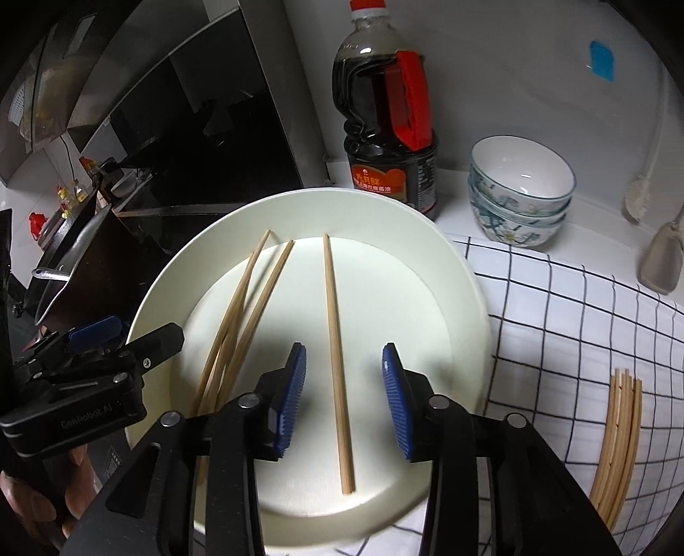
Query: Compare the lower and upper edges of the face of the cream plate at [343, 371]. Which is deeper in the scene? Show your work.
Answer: Normal (right, down, forward): [-0.19, -0.60, -0.78]
Result: Upper
